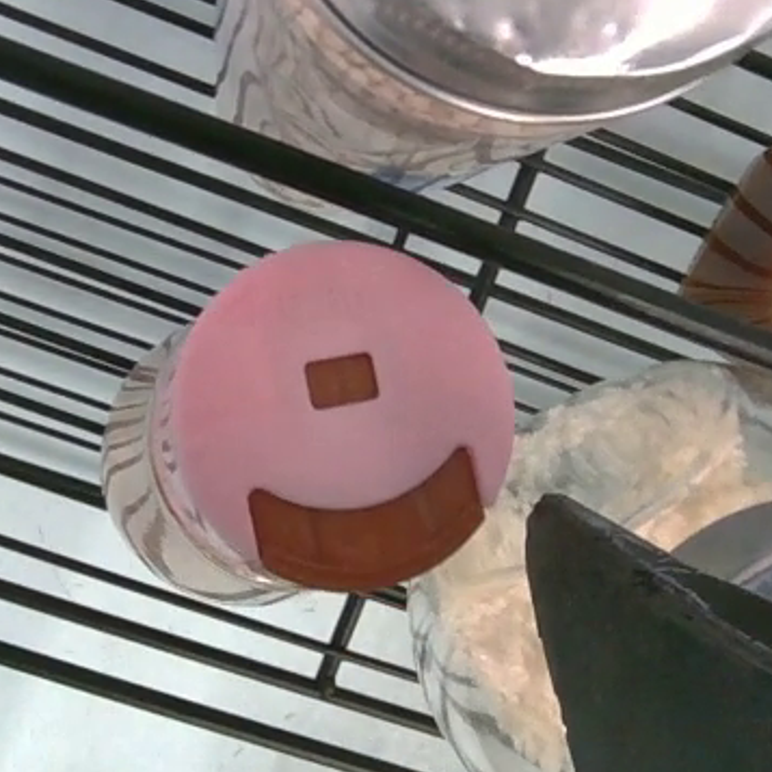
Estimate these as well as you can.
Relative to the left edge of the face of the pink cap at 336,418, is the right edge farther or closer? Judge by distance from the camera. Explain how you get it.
Normal (right, down, forward): (0.20, -0.10, -0.98)
Result: Farther.

